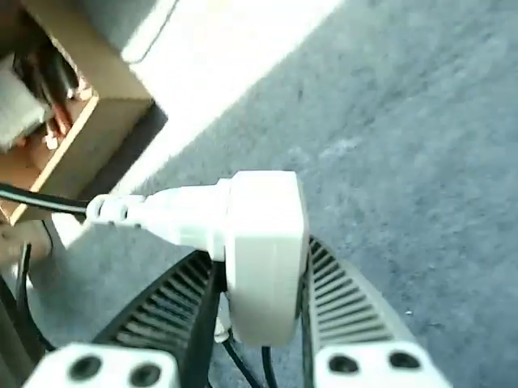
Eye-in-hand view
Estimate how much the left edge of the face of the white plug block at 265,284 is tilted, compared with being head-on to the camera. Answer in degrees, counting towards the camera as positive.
-5
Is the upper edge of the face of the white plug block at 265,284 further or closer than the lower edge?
Closer
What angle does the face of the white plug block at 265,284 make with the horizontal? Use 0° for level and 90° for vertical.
29 deg
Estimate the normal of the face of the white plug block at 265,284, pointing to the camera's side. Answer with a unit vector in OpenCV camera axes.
[-0.07, 0.49, -0.87]
